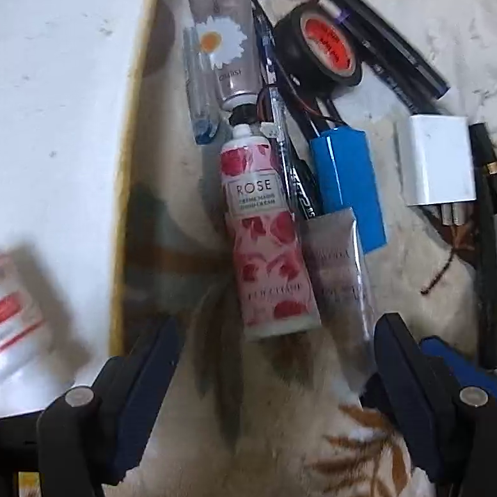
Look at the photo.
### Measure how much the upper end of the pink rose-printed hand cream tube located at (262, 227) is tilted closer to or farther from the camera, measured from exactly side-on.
0 deg

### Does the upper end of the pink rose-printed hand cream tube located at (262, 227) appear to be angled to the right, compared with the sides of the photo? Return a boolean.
false

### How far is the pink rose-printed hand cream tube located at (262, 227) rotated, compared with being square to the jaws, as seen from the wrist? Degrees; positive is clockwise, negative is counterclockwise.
-13

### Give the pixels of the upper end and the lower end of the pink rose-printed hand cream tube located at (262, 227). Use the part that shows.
(239, 119) and (285, 334)

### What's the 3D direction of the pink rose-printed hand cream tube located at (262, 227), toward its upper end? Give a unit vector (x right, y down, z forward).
(-0.21, -0.98, -0.05)

